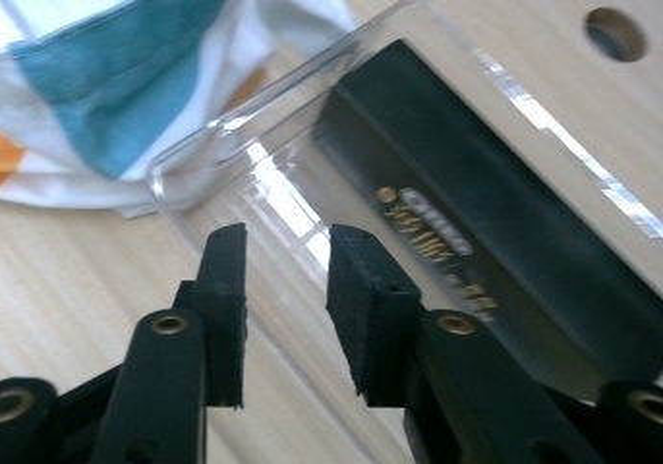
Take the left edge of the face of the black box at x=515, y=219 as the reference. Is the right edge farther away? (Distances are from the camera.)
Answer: Yes.
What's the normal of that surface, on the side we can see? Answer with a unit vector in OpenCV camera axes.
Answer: x=0.22, y=-0.22, z=-0.95
